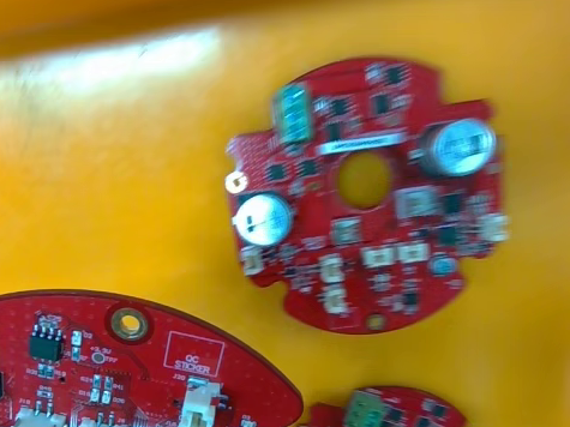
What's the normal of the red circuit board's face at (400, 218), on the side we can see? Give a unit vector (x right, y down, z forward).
(0.00, 0.07, -1.00)
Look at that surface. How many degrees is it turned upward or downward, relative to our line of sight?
5° downward
